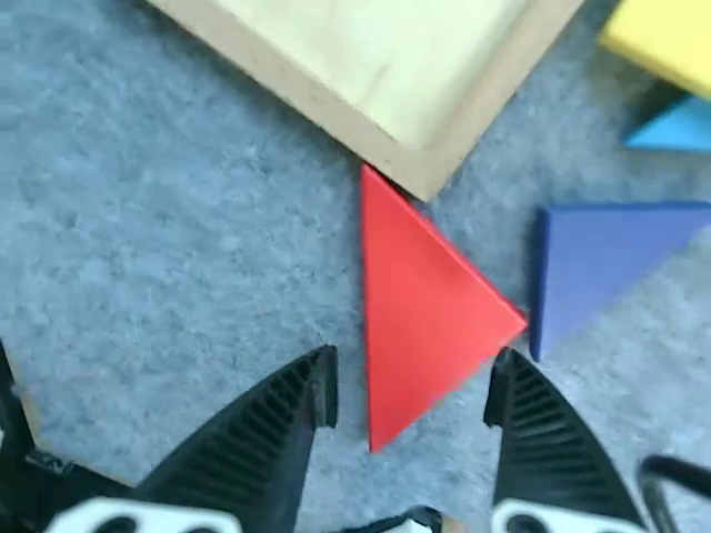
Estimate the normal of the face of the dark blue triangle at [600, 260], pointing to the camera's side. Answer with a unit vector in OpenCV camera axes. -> [-0.08, 0.36, -0.93]
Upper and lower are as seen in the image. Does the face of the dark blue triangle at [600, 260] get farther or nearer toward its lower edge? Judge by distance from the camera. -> farther
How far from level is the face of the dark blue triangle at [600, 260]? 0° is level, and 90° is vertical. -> 2 deg
